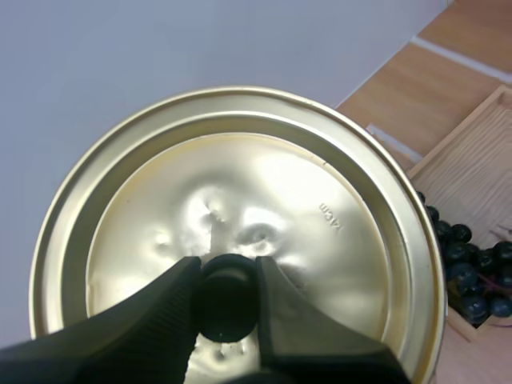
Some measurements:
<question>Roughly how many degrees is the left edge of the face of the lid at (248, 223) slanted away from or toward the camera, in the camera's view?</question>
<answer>7 degrees away</answer>
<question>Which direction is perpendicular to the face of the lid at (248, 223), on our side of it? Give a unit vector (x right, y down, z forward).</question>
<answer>x=-0.09, y=-0.06, z=-0.99</answer>
